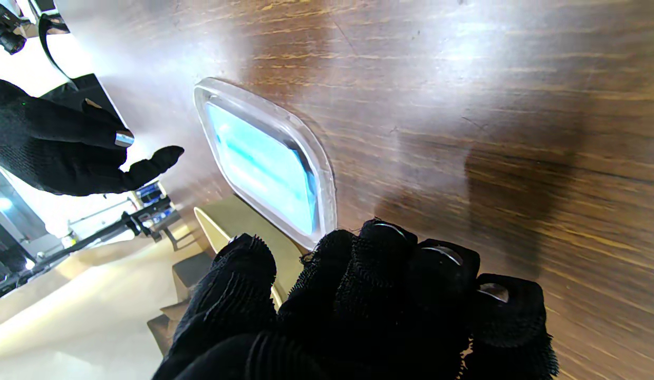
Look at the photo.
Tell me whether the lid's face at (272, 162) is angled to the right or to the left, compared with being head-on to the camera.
to the left
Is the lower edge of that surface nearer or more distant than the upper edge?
more distant
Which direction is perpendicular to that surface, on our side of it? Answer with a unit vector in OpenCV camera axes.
[-0.72, 0.46, -0.52]
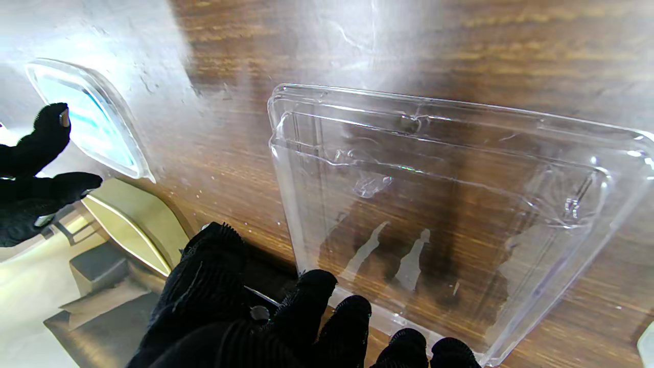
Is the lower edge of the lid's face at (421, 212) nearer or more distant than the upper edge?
more distant
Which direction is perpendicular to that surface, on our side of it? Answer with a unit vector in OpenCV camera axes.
[-0.51, 0.56, -0.65]
